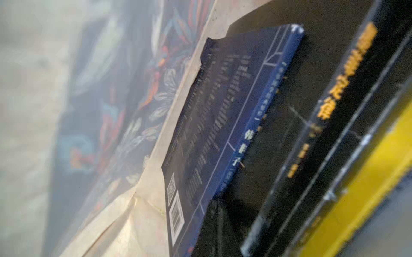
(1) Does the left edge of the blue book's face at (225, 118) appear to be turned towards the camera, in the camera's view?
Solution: no
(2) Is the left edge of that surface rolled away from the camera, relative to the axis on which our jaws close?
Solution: yes
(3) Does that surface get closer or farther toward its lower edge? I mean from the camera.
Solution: closer
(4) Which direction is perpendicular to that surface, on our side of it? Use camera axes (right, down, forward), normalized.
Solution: (-0.82, -0.28, -0.51)
